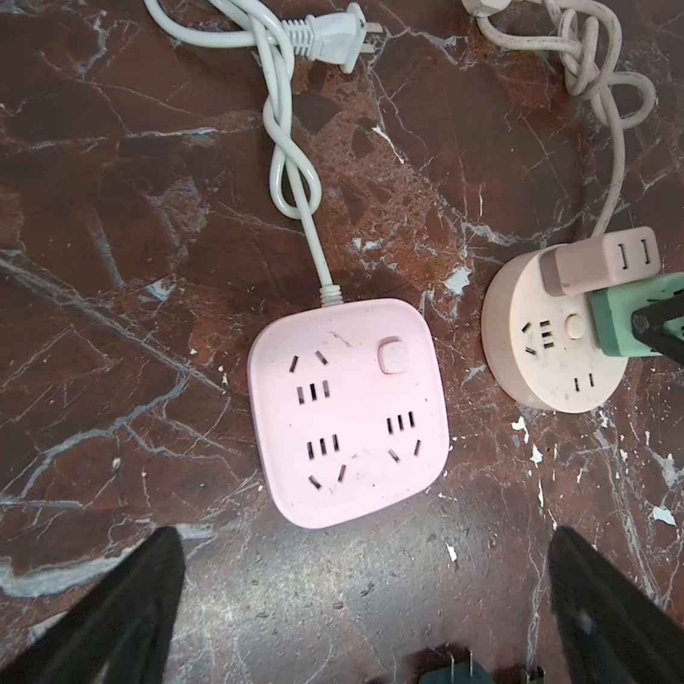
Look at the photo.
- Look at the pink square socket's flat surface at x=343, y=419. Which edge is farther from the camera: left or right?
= right
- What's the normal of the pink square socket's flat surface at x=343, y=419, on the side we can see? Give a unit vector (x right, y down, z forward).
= [0.28, -0.03, -0.96]
